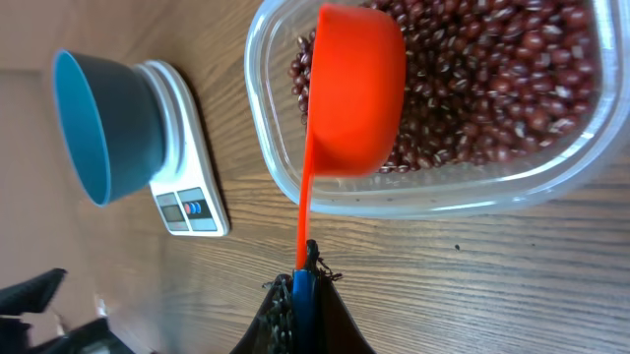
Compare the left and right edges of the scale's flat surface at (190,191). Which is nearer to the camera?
Right.
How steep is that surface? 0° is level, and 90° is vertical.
5 degrees.
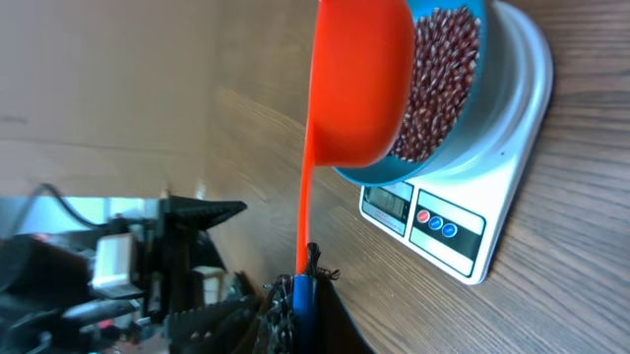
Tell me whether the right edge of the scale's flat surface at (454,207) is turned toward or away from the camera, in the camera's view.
Toward.
